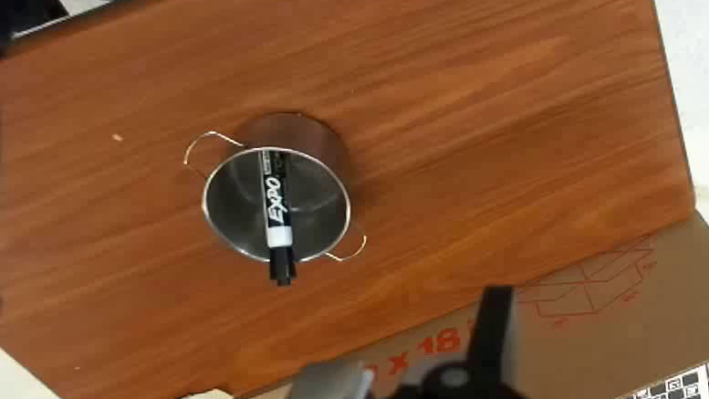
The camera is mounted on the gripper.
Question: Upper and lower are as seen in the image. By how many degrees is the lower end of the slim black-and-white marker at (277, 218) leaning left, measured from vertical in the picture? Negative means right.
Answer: -6

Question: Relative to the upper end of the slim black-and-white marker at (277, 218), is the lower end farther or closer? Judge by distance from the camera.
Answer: closer

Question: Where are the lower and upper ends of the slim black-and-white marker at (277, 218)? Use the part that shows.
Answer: (284, 285) and (270, 149)

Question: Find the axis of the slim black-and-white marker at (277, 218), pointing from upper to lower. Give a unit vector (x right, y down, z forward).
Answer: (0.10, 0.97, -0.22)

